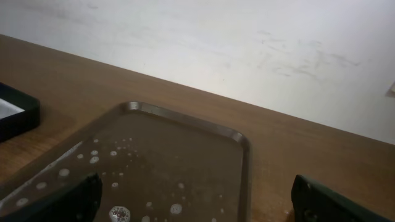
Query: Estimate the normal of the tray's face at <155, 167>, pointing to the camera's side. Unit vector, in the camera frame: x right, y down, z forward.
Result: (0.19, -0.86, -0.47)
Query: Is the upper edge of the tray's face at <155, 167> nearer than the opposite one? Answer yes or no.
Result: No.
